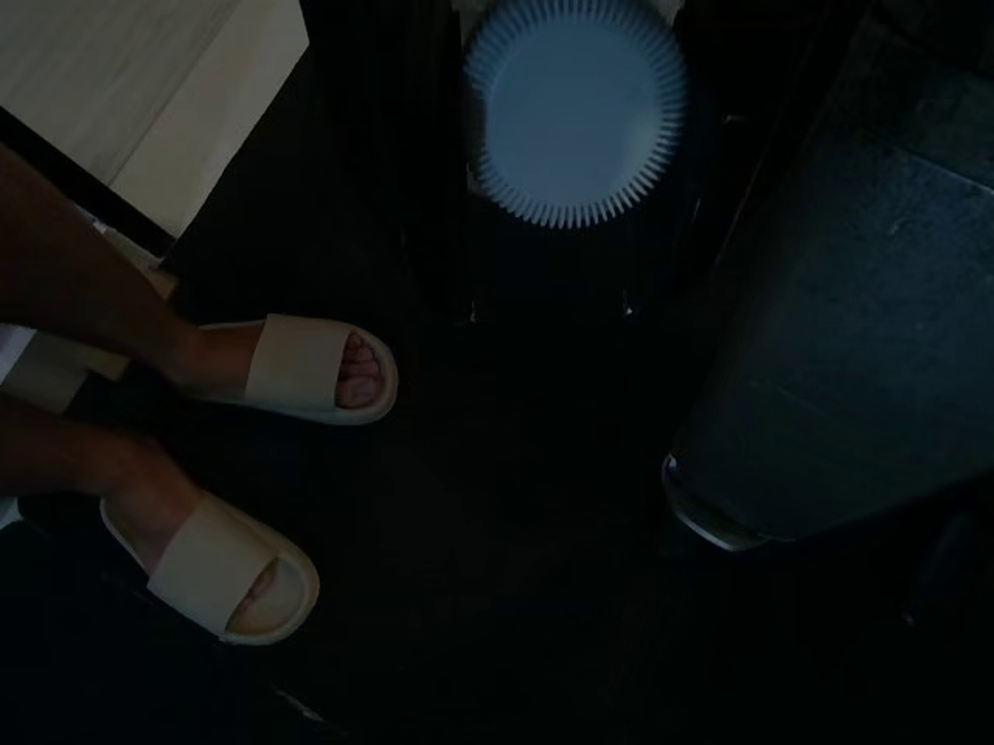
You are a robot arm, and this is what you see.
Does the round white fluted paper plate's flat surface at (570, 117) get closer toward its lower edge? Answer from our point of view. No.
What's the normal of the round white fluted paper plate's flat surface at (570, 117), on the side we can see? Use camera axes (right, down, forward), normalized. x=-0.10, y=0.65, z=-0.75
